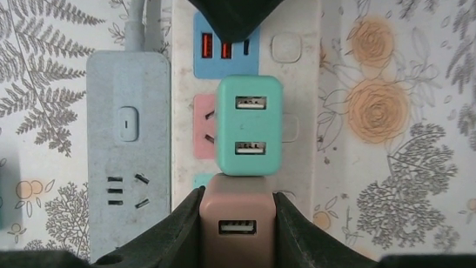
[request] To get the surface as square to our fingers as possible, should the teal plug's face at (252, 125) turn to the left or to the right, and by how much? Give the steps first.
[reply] Normal (right, down, forward): x=0.03, y=0.03, z=-1.00
Fingers: x=0.02, y=-0.72, z=0.69
Result: turn it to the left by 4 deg
